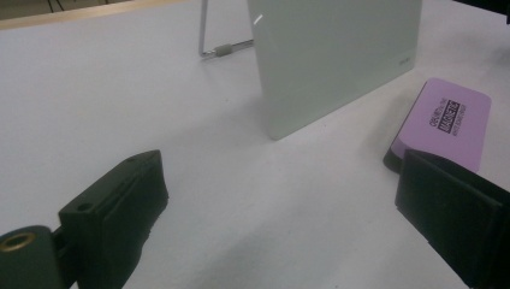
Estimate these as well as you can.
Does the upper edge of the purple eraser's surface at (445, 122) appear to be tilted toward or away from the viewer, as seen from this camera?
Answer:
Away.
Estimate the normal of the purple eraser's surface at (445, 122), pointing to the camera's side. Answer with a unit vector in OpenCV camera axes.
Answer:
(0.06, -0.68, -0.73)
